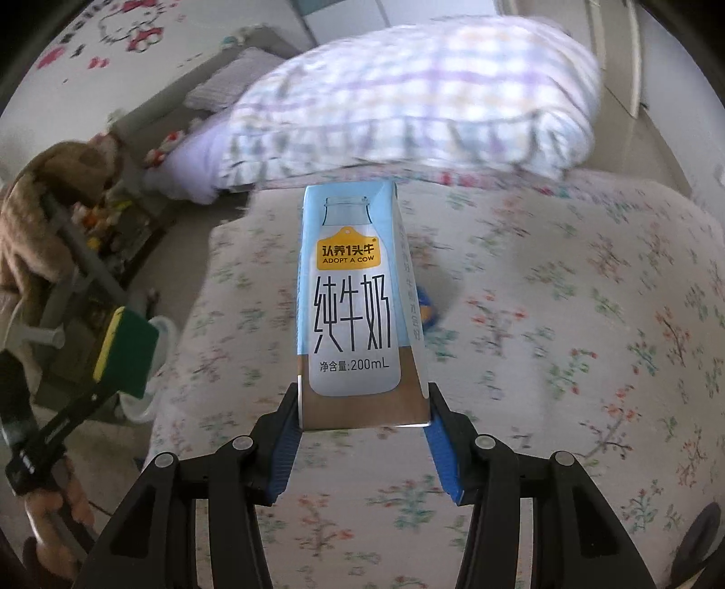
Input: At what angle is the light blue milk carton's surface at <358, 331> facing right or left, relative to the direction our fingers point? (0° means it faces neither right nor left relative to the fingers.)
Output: 1 degree left
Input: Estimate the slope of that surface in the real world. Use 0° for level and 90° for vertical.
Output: 19 degrees
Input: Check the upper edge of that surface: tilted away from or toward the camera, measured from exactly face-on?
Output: away
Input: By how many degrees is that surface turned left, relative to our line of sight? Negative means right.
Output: 2
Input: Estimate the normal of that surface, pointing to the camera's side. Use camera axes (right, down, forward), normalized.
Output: (-0.02, -0.42, -0.91)
